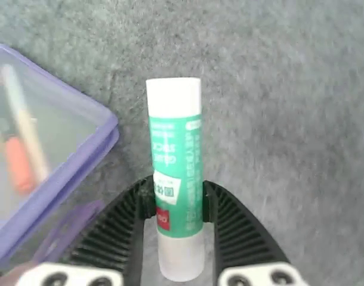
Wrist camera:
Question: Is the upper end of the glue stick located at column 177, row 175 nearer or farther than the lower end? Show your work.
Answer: Ends: upper column 171, row 78; lower column 183, row 281
Axis, lower to upper (right, down, forward): x=-0.05, y=-0.97, z=-0.23
Result: Nearer.

